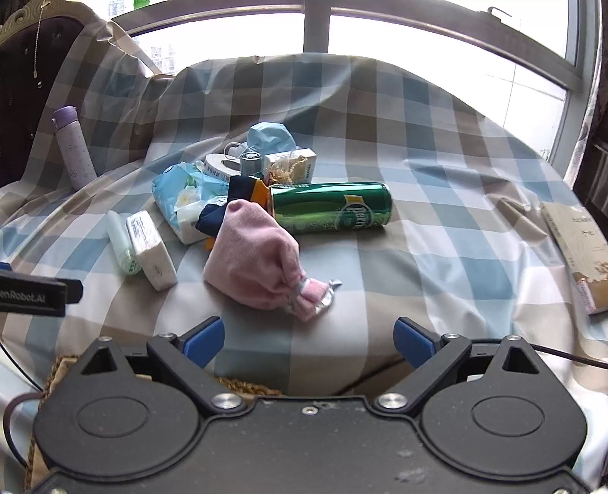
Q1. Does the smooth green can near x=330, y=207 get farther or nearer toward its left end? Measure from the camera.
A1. nearer

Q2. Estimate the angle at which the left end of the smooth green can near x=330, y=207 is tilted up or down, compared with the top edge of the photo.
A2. 4 degrees down

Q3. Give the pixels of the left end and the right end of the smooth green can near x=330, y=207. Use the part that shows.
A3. x=268, y=212 and x=392, y=204

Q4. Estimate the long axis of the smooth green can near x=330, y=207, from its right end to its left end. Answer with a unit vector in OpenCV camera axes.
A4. [-0.99, 0.10, -0.14]

